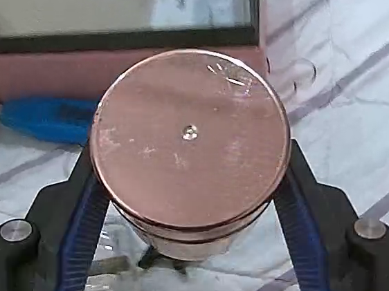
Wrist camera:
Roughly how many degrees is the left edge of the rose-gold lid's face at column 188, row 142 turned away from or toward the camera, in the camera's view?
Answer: 6 deg away
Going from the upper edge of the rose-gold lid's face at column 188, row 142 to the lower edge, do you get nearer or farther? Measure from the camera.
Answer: nearer
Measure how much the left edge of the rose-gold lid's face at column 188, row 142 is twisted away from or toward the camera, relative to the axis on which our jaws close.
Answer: 6 deg away
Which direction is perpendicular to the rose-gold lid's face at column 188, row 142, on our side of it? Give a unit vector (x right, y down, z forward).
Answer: x=-0.09, y=-0.42, z=-0.90
